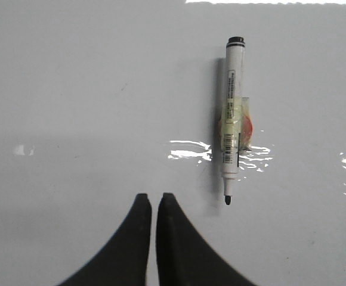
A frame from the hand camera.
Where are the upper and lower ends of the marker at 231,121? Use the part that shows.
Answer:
235,36 and 228,204
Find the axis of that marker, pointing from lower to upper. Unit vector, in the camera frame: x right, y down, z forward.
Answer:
[0.04, -1.00, -0.03]
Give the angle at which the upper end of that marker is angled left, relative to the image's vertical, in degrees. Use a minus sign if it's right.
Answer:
-2
